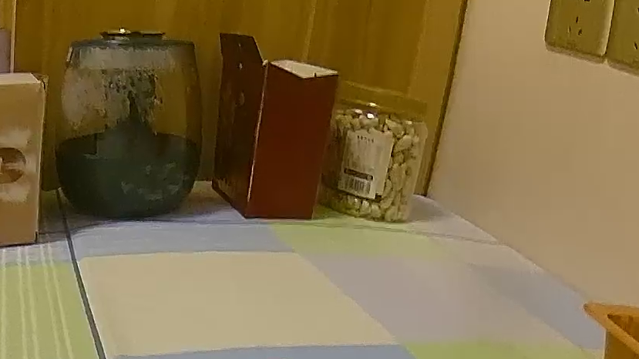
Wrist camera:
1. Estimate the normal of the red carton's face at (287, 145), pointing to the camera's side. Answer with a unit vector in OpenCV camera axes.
(0.42, 0.25, -0.87)
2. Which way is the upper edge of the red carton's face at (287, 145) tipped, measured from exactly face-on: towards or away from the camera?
towards
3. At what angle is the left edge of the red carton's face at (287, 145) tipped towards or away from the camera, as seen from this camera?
23 deg towards
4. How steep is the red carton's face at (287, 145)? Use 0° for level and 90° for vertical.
90 deg
